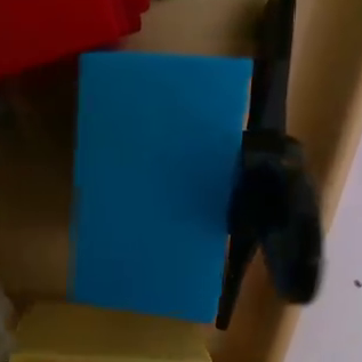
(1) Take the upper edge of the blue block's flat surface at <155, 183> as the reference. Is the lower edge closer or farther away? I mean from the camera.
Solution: Farther away
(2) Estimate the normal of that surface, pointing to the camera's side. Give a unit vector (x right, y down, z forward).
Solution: x=0.01, y=0.15, z=-0.99
